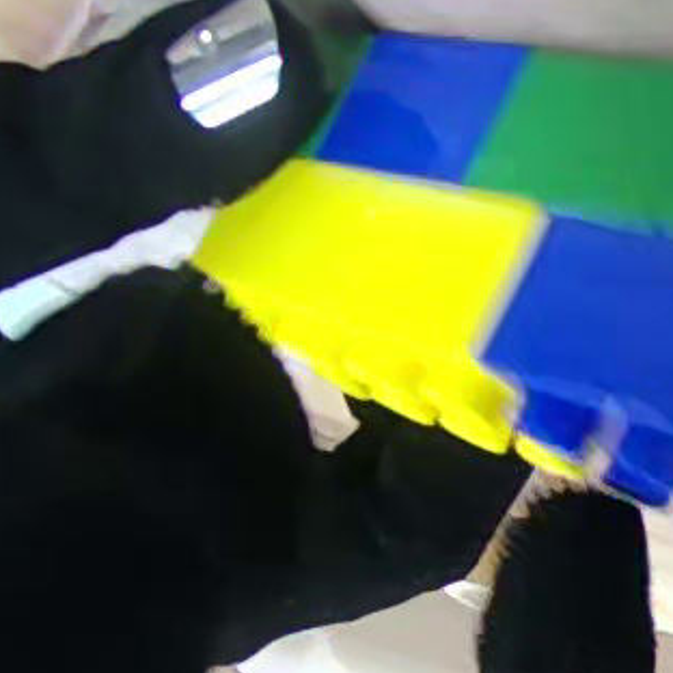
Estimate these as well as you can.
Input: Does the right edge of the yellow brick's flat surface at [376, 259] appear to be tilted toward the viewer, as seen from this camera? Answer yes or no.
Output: yes
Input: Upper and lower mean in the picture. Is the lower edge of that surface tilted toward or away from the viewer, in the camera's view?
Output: toward the viewer
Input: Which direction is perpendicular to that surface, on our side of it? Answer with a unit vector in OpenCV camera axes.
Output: (-0.72, -0.47, -0.52)
